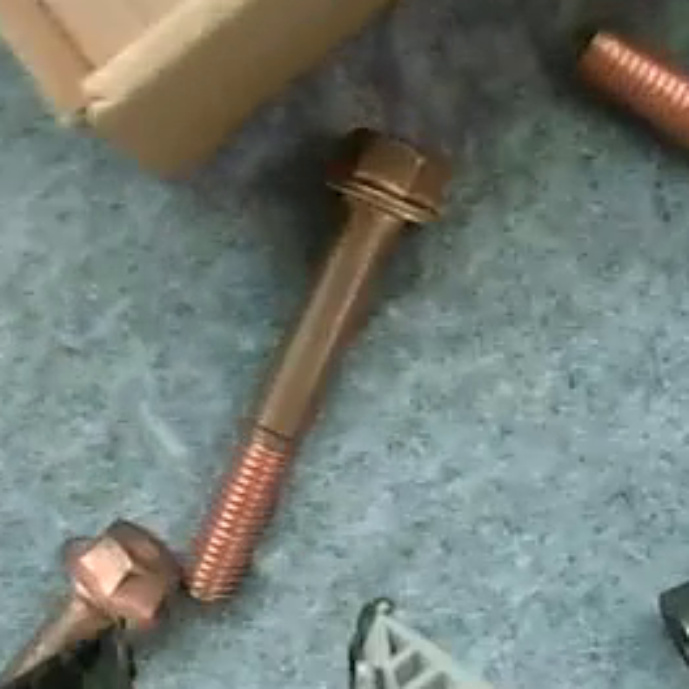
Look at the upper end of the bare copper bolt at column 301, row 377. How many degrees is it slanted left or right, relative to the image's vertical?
24° right
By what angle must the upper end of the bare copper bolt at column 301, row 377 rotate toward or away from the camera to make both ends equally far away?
turn it 10° away from the camera
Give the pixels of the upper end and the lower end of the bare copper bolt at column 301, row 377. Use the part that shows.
column 406, row 142 and column 202, row 601
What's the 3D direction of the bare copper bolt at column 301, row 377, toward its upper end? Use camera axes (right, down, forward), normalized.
[0.40, -0.91, -0.12]
